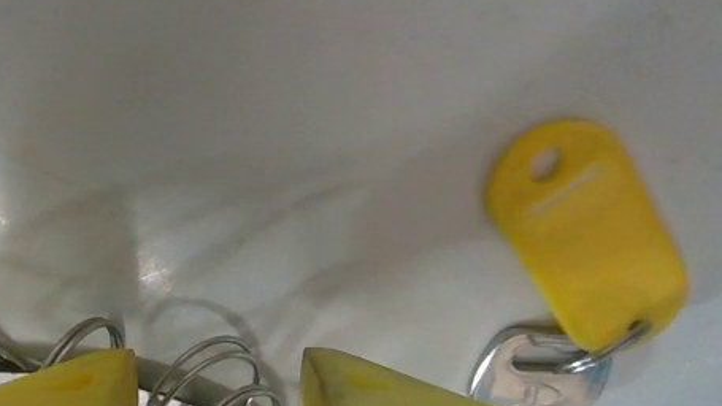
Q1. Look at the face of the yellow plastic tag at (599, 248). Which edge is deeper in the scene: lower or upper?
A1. The lower edge

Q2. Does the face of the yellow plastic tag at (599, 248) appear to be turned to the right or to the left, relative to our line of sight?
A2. To the right

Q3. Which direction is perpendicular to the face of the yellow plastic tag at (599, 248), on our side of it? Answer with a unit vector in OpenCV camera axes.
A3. [0.26, 0.46, -0.85]

